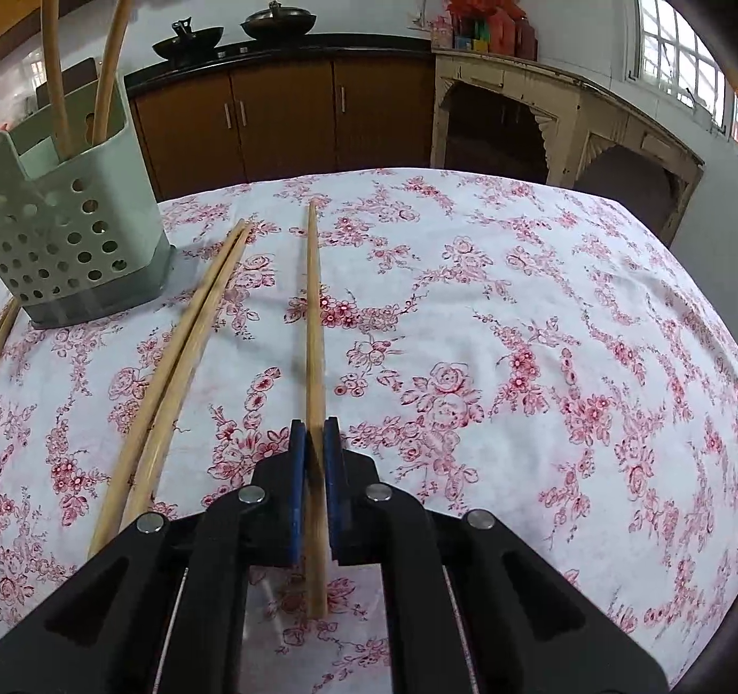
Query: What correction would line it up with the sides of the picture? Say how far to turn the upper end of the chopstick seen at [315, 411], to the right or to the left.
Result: turn it 1° to the right
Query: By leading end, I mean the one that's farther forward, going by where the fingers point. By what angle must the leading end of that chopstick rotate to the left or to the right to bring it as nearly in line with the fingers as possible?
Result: turn it 1° to the right
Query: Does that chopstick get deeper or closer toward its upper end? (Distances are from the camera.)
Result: deeper
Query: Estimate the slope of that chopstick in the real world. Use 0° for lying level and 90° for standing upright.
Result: 1°
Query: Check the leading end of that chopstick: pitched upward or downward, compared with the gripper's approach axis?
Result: upward
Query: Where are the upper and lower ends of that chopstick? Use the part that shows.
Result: [312, 200] and [317, 618]
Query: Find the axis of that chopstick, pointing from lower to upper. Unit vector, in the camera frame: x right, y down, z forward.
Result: (-0.11, -0.77, 0.63)
